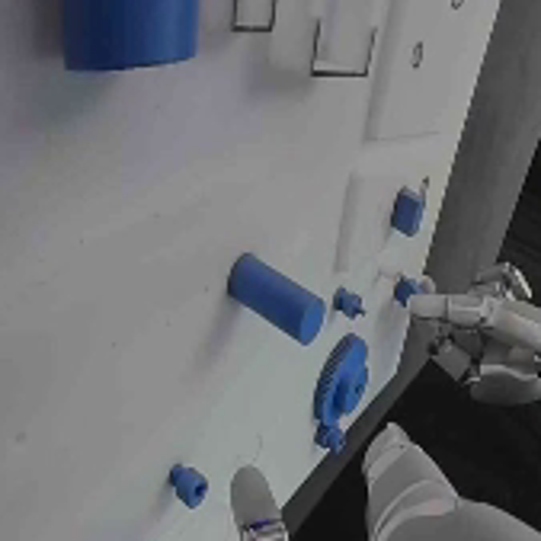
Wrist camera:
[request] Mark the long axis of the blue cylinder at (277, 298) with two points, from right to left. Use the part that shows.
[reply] (320, 327) and (232, 268)
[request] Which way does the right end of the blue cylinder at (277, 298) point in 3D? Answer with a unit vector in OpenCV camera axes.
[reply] [0.73, 0.38, -0.57]
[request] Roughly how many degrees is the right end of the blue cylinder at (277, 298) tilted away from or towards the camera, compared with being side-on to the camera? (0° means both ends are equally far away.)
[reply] 33° towards the camera
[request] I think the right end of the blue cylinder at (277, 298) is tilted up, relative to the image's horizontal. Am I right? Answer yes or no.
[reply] No
